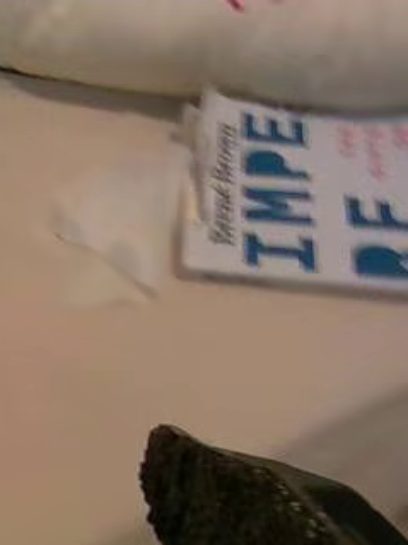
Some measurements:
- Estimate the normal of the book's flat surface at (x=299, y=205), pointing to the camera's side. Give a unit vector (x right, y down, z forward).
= [0.27, -0.58, -0.77]
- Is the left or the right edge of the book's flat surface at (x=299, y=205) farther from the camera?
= The right edge.
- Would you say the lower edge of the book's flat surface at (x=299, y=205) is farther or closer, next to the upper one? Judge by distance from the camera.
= Closer.
